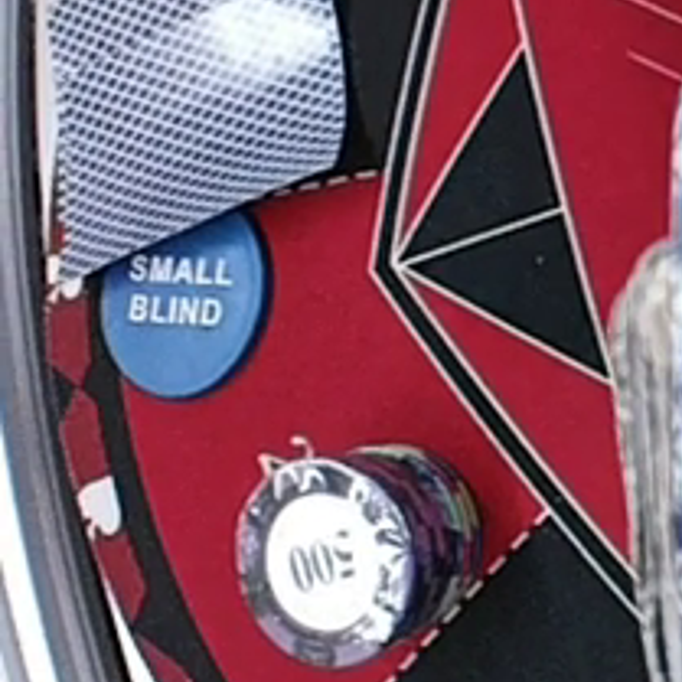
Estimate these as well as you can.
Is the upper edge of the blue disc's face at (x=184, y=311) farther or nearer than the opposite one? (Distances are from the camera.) farther
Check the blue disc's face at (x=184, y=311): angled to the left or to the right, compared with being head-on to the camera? left
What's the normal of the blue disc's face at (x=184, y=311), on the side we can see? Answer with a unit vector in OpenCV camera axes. (-0.40, -0.17, -0.90)
